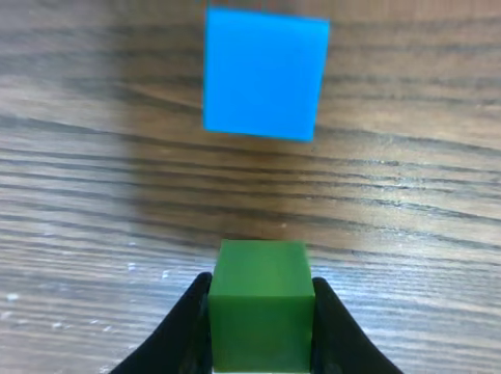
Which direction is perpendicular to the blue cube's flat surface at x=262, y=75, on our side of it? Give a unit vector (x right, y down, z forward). [-0.10, 0.31, -0.95]
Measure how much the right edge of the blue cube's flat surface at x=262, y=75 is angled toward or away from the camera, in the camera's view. toward by 4 degrees
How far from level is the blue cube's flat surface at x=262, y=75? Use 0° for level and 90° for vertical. 3 degrees
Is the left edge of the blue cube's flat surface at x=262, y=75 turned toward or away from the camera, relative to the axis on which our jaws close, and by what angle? away by 3 degrees
